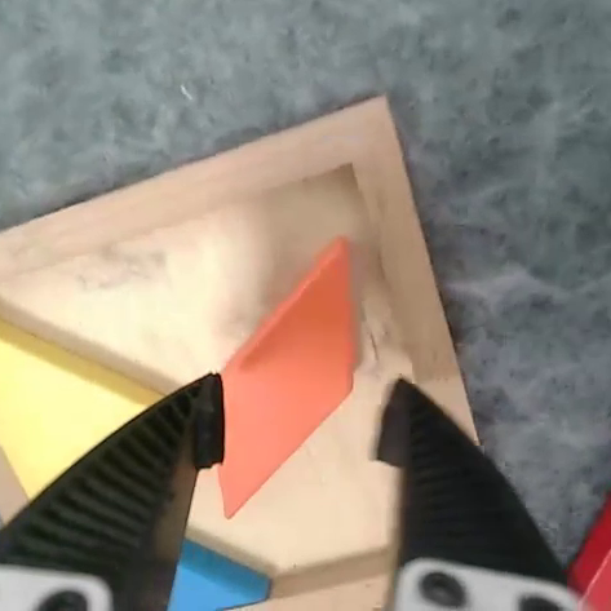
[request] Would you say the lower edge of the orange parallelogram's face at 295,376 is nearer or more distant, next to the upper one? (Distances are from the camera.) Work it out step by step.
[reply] Normal (right, down, forward): (0.14, 0.24, -0.96)
Result: More distant.
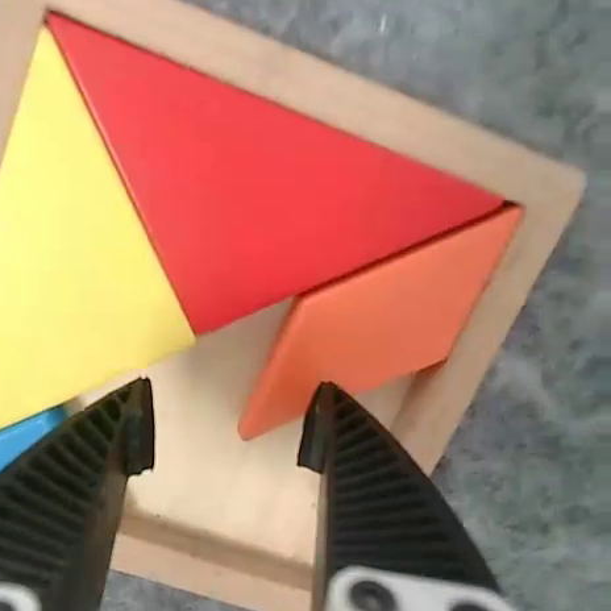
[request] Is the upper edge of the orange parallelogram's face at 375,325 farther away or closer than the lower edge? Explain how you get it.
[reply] Normal (right, down, forward): (0.19, 0.32, -0.93)
Result: Closer.
